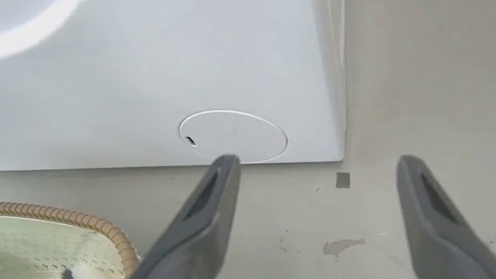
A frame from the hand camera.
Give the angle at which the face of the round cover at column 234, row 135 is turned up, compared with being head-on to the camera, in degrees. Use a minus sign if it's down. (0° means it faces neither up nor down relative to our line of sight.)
-61

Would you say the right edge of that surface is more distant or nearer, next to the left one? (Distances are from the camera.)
Nearer.

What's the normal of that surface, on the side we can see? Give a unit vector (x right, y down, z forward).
(-0.12, 0.87, -0.48)

